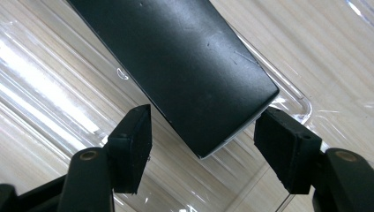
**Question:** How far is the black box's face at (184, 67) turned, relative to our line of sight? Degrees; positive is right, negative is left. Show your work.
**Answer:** Normal (right, down, forward): [0.06, 0.01, -1.00]
Result: 3

